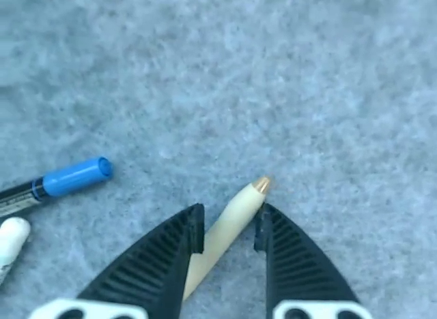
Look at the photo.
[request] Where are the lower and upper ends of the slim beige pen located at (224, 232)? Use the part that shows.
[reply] (179, 295) and (265, 175)
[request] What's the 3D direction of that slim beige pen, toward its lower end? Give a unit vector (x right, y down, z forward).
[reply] x=-0.57, y=0.82, z=0.12
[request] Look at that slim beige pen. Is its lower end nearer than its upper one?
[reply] No
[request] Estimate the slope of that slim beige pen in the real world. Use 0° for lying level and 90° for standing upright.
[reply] 11°
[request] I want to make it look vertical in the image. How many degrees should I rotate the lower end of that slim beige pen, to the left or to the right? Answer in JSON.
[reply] {"turn": "right", "degrees": 36}
